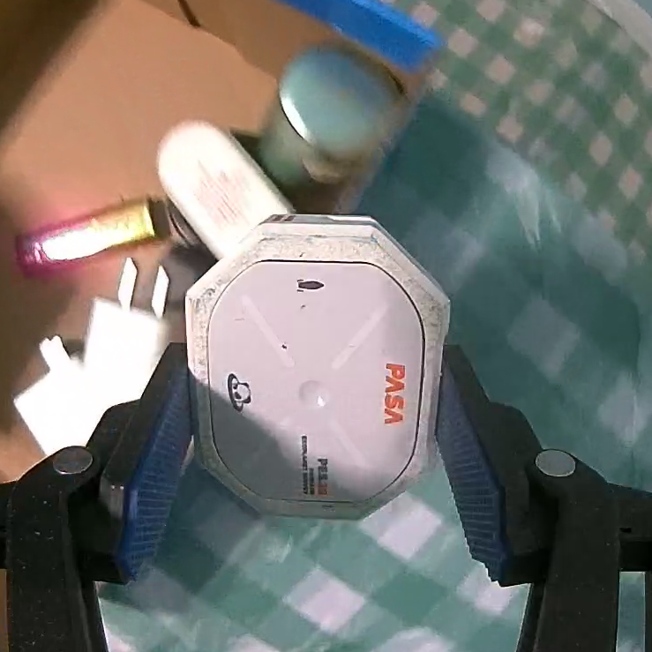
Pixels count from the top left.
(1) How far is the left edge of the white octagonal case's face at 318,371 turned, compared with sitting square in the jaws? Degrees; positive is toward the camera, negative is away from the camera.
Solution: -3
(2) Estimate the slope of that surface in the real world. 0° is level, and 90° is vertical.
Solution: 13°
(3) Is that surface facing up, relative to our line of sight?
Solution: no
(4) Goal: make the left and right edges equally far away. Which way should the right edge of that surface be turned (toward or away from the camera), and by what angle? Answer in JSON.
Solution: {"turn": "away", "degrees": 3}
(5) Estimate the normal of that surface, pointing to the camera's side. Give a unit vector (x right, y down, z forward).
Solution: x=-0.03, y=0.27, z=-0.96
